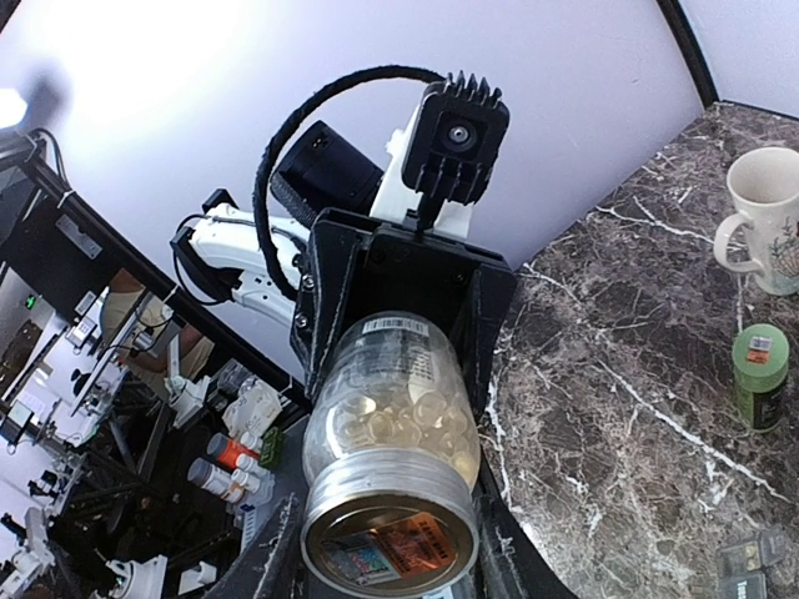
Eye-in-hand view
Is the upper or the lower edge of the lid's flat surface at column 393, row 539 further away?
lower
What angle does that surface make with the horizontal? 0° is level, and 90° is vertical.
69 deg
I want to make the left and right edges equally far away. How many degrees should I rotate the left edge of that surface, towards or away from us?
turn it towards us by 3 deg
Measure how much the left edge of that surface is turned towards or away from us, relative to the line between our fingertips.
away by 2 deg
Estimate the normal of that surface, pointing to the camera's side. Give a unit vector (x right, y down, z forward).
[-0.02, 0.18, -0.98]
